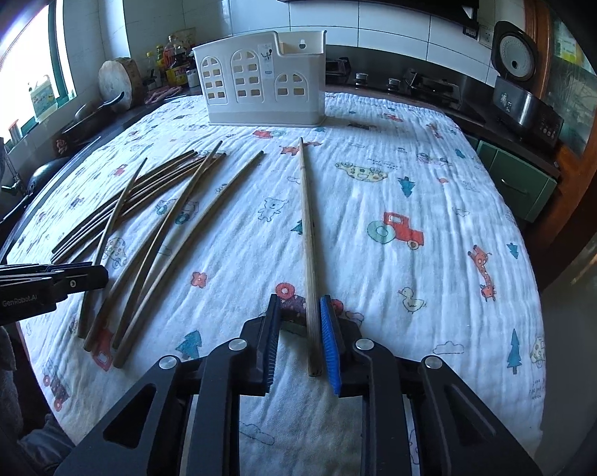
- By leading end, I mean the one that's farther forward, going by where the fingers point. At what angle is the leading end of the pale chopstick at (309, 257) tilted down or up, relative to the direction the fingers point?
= up by 37 degrees
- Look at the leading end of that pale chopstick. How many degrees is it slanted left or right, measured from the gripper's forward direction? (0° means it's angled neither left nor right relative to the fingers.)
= left by 2 degrees
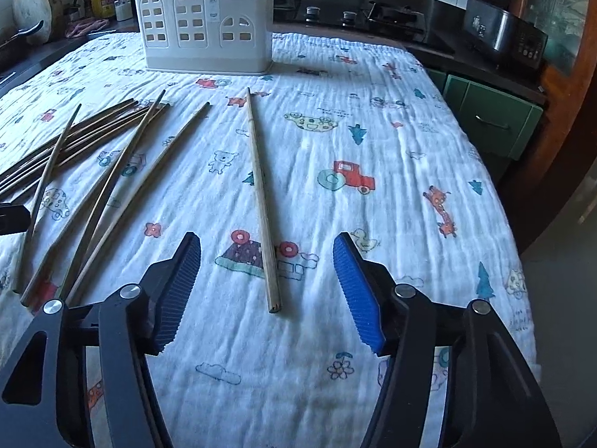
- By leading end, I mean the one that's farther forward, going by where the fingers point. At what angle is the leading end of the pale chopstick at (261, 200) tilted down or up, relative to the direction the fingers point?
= up by 27 degrees
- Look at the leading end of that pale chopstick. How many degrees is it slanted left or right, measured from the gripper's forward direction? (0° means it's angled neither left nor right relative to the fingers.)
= left by 7 degrees
